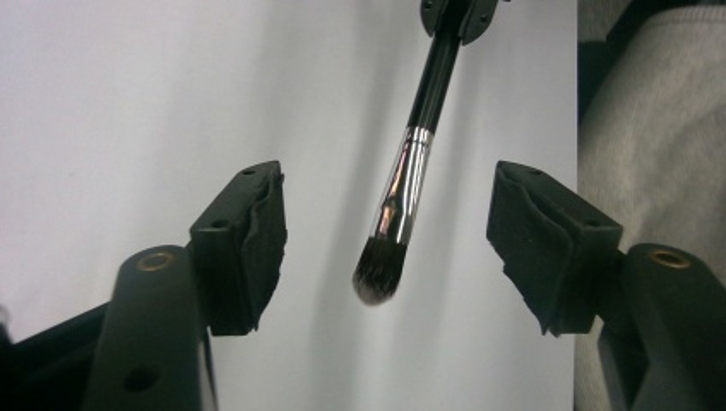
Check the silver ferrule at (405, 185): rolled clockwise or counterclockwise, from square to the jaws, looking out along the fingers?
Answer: clockwise
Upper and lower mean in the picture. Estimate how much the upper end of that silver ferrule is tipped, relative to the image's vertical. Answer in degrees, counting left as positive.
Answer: -16
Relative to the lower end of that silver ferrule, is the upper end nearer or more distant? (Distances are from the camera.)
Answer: more distant
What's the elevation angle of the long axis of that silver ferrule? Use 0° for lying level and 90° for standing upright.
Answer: 15°
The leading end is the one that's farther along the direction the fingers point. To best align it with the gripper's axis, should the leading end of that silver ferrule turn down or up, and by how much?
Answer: turn it 44° down
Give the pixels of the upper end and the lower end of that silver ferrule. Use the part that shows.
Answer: (421, 128) and (389, 242)
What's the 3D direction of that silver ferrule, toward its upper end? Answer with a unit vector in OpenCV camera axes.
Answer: [0.28, -0.85, 0.45]
